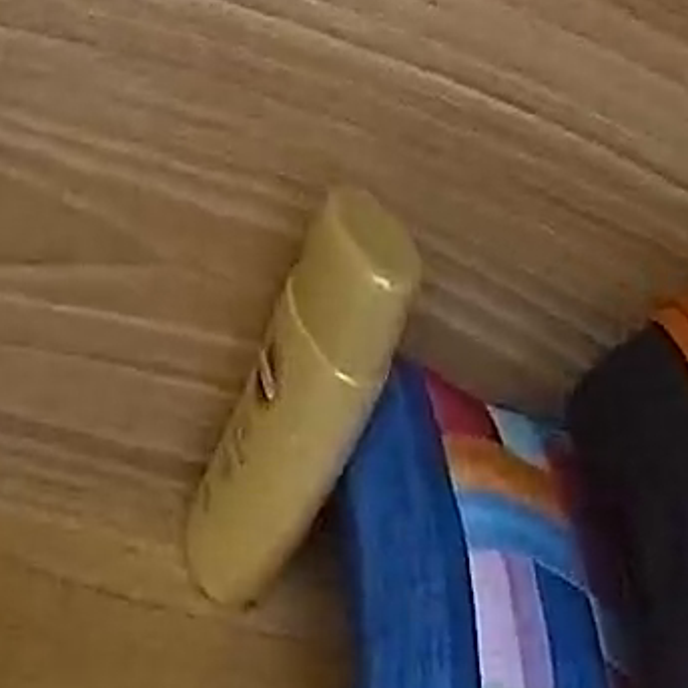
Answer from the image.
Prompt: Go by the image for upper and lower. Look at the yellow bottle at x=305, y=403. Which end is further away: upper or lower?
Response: lower

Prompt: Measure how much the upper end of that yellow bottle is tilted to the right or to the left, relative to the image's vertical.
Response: 25 deg right

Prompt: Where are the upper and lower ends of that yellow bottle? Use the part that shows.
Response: x=386, y=205 and x=207, y=595

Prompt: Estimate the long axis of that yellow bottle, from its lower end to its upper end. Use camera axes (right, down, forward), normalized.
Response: [0.40, -0.78, -0.48]

